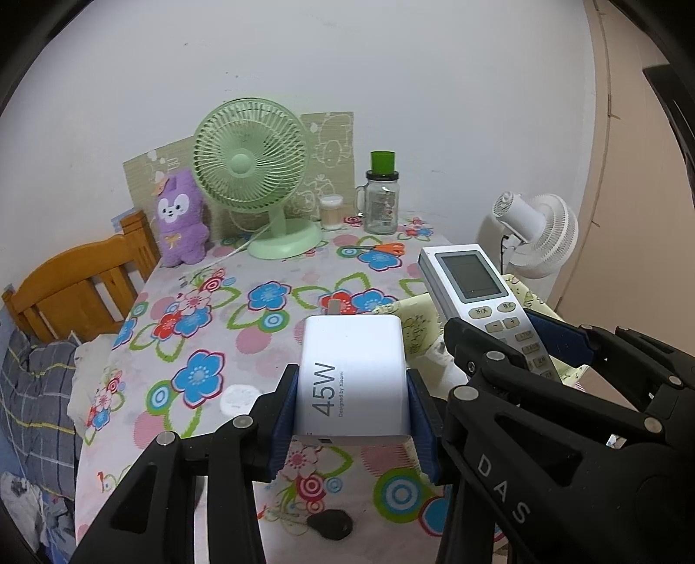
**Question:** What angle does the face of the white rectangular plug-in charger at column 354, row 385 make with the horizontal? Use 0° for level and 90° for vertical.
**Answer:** 13°

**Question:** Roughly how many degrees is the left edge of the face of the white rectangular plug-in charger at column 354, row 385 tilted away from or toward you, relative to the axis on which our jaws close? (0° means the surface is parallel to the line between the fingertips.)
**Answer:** 2° away

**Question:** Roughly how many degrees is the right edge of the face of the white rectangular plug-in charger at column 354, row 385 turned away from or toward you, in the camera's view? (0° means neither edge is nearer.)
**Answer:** 1° toward

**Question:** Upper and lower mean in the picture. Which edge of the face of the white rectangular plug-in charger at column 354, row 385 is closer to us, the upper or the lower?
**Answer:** lower

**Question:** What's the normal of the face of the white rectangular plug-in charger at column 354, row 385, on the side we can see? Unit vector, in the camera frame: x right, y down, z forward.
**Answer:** x=-0.03, y=-0.66, z=-0.75

